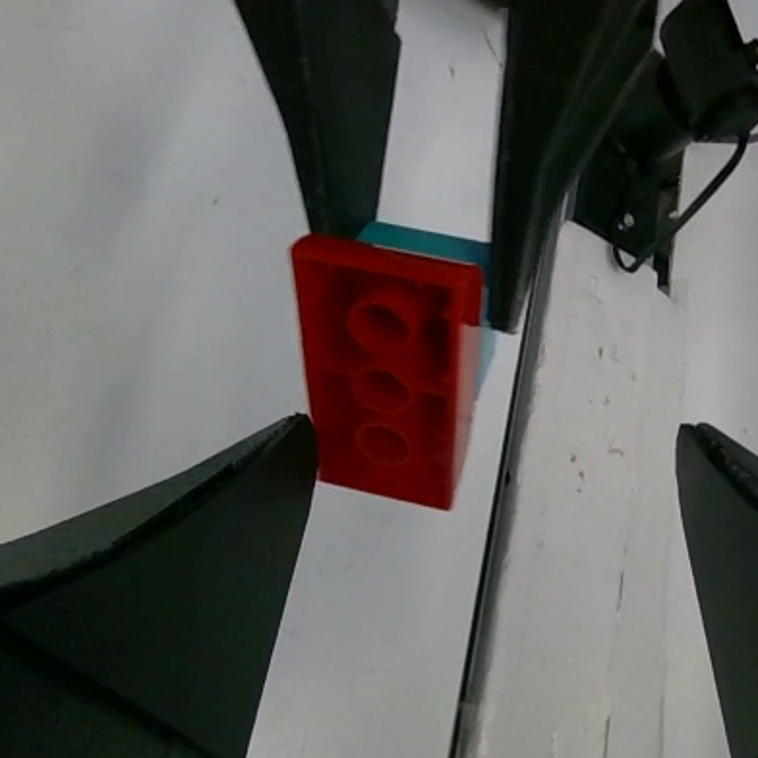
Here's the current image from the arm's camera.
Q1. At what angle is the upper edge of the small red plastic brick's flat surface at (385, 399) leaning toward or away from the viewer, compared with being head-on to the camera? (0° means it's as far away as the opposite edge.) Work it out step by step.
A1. Normal (right, down, forward): (-0.30, 0.65, -0.69)
Result: 45° toward

